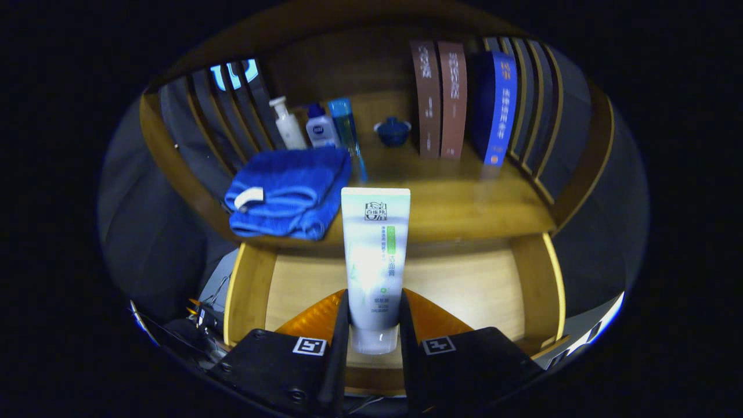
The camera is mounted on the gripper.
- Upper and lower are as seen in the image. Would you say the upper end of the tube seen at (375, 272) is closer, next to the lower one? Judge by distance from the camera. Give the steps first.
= Ends: upper (378, 187); lower (371, 354)
Axis, lower to upper (right, down, forward): x=0.03, y=-1.00, z=-0.08
Result: yes
